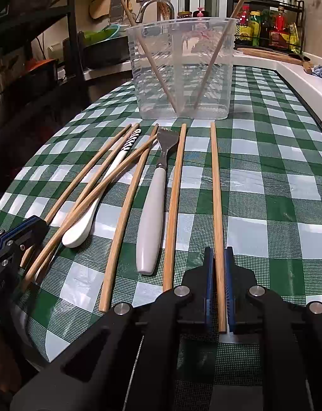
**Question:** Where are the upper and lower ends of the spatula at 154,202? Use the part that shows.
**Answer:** 170,130 and 144,274

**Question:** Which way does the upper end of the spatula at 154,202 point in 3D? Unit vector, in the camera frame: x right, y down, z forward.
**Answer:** (0.11, -0.76, 0.64)

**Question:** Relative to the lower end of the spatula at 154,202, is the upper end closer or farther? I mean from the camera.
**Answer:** farther

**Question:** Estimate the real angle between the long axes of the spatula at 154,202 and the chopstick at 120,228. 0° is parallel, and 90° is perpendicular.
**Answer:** 2 degrees

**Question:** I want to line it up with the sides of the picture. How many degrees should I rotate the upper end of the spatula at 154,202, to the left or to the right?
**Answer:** turn it 10 degrees left

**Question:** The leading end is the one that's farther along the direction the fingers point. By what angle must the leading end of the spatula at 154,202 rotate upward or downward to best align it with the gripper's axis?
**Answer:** turn it 35 degrees down

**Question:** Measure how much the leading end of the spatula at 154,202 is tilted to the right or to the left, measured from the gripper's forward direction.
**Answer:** 5 degrees left

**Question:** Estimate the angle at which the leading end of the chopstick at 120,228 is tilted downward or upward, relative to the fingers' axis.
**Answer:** 35 degrees up

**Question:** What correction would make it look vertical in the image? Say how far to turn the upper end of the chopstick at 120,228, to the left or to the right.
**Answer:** turn it 15 degrees left

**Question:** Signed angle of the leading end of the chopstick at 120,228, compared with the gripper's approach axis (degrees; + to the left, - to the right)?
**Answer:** 3

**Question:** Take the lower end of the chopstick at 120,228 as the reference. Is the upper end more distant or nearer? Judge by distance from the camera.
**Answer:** more distant

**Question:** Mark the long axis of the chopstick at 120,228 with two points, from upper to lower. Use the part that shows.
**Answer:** 148,146 and 103,312

